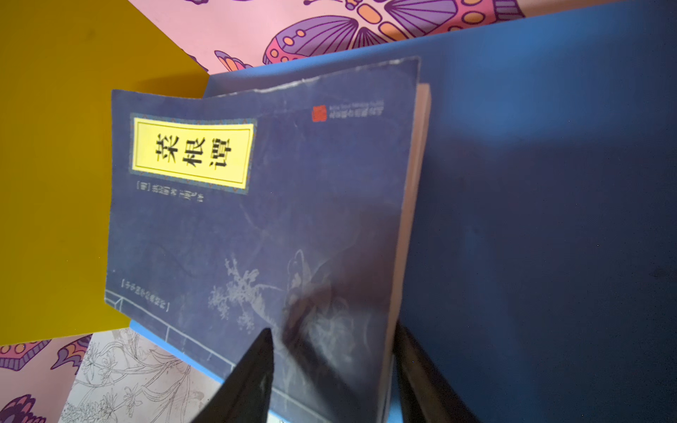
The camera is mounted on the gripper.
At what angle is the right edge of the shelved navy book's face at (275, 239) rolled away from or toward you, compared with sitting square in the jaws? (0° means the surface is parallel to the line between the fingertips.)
25 degrees toward
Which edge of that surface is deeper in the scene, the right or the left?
Left
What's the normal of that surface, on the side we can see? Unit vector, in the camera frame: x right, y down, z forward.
[-0.39, -0.02, -0.92]
